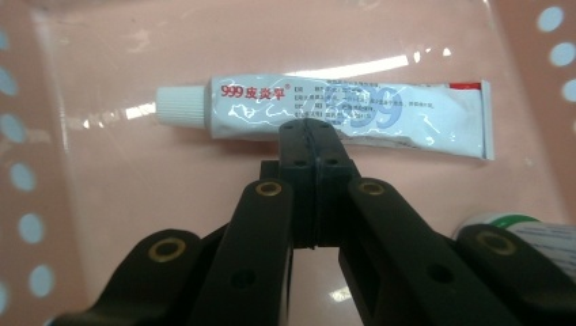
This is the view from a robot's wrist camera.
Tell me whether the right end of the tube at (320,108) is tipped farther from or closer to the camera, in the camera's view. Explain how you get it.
Ends: right (500,119); left (157,98)
Axis, left to right (right, down, forward): x=0.98, y=0.02, z=0.18
Result: Farther.

